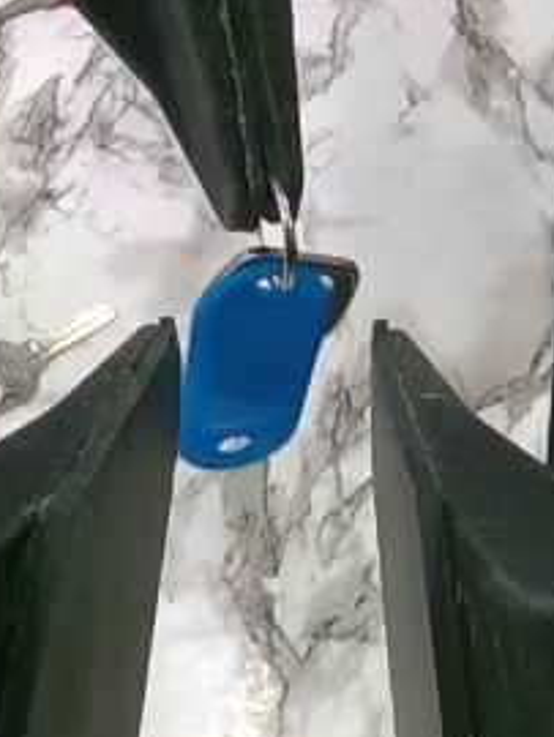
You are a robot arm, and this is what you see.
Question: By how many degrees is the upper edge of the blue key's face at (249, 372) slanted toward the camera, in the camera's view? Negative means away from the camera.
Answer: 37

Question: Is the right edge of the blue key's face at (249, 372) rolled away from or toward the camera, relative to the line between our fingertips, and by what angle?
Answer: Away from the camera by 5 deg

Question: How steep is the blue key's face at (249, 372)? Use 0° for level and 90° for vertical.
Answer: 69 deg

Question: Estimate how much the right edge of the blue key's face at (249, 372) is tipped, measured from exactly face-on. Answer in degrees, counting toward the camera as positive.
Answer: -2

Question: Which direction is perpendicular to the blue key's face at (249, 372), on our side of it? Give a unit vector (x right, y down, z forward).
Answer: x=0.05, y=0.59, z=-0.80

